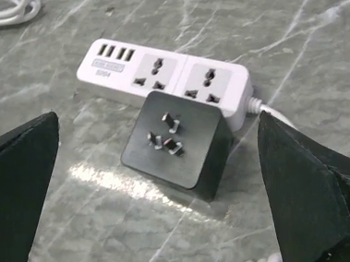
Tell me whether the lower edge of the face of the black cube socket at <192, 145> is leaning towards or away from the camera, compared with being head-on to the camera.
Towards.
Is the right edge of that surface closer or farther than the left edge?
Closer.
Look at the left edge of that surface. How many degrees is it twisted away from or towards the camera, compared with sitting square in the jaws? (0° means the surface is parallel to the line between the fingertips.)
18 degrees away.
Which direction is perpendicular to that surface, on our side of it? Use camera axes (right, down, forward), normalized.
x=-0.31, y=-0.32, z=-0.90
